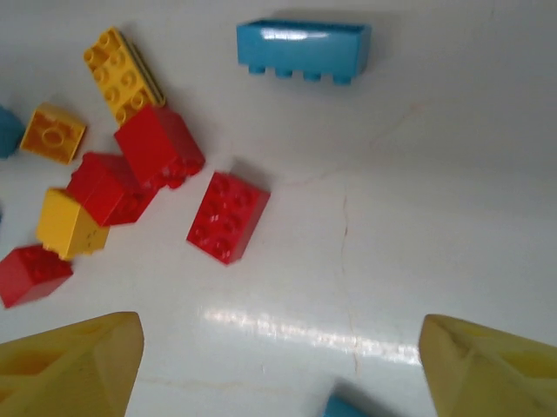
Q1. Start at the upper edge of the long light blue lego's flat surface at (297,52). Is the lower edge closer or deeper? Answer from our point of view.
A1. deeper

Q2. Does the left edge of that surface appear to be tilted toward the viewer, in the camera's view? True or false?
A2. false

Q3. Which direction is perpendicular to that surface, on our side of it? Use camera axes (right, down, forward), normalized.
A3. (-0.39, 0.51, -0.77)

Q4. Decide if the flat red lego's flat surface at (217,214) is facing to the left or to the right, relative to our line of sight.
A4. left

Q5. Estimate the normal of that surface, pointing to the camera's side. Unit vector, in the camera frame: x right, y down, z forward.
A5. (-0.32, 0.04, -0.95)

